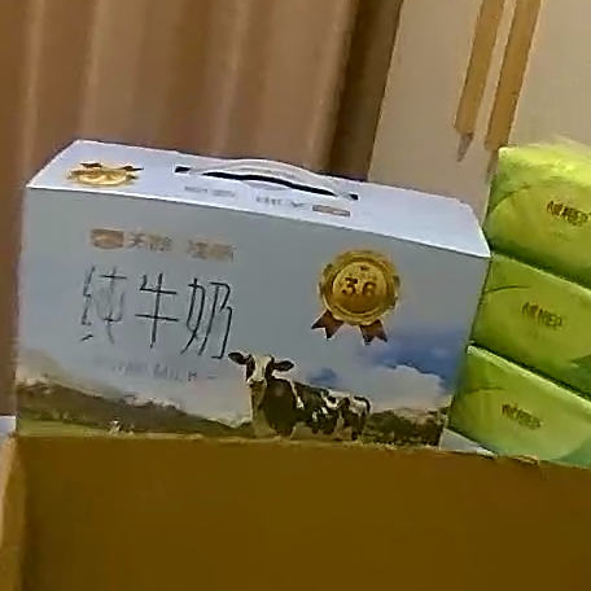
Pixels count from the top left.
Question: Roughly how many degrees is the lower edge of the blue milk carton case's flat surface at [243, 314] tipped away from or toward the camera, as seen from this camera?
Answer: 20 degrees away

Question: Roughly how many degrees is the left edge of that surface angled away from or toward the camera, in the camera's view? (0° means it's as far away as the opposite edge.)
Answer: 5 degrees away

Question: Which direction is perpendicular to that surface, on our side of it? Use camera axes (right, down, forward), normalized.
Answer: [-0.03, 0.31, -0.95]

